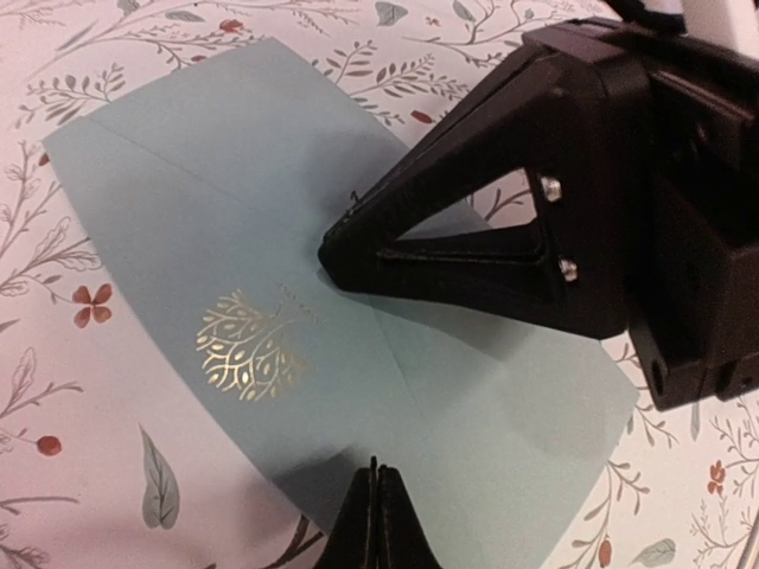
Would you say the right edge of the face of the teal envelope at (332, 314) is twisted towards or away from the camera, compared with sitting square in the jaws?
Away.

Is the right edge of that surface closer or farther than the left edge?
Farther.

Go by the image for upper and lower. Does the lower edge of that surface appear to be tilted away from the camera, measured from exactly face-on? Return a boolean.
False

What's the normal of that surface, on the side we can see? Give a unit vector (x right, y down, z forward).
x=0.27, y=-0.39, z=-0.88

